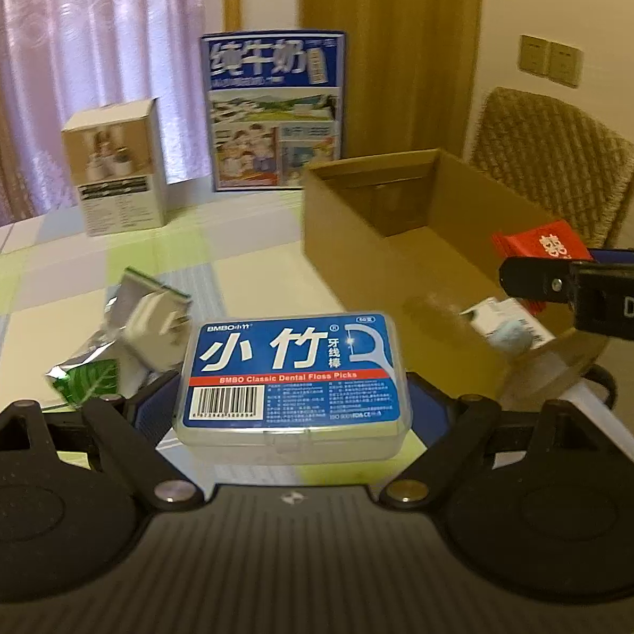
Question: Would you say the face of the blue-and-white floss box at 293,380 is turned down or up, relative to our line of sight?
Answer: up

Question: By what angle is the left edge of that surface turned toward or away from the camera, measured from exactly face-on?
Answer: away from the camera by 7 degrees

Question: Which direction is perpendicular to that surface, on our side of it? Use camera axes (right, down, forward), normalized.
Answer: (-0.06, -0.65, -0.76)

